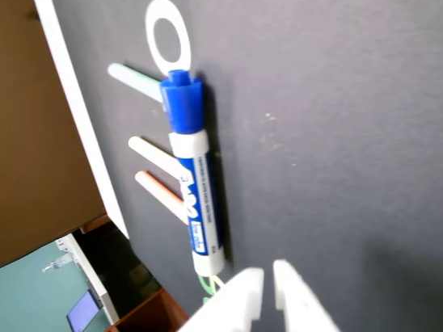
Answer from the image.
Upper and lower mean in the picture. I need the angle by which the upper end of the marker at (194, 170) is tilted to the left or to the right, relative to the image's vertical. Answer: 10° to the left
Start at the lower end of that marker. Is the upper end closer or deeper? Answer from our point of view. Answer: Closer
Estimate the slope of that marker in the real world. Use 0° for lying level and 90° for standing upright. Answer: 0°
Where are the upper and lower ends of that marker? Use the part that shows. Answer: (177, 70) and (212, 275)
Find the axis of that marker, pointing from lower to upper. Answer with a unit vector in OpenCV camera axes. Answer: [-0.11, -0.87, -0.48]
